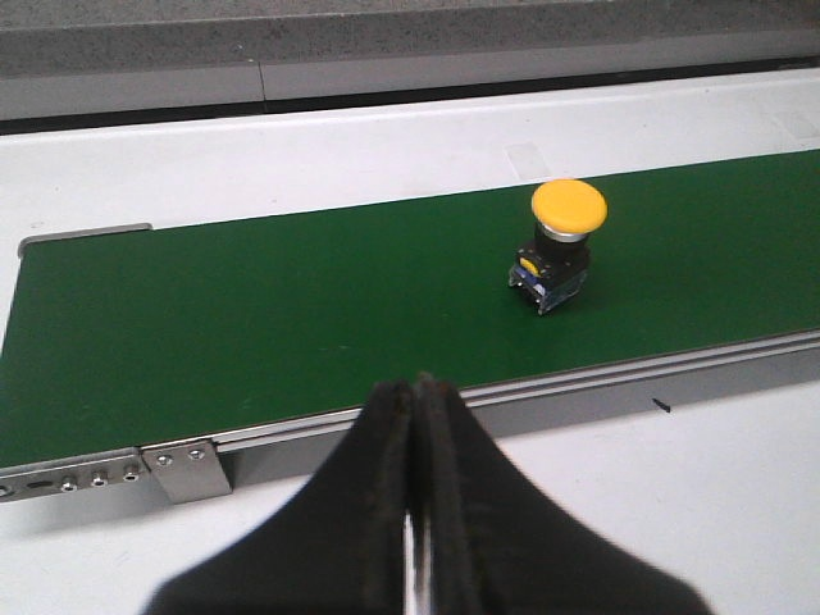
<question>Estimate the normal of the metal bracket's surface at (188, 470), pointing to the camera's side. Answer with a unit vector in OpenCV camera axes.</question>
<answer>[0.18, 0.78, -0.60]</answer>
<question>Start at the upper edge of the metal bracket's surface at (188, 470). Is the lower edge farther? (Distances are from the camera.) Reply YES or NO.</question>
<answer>YES</answer>
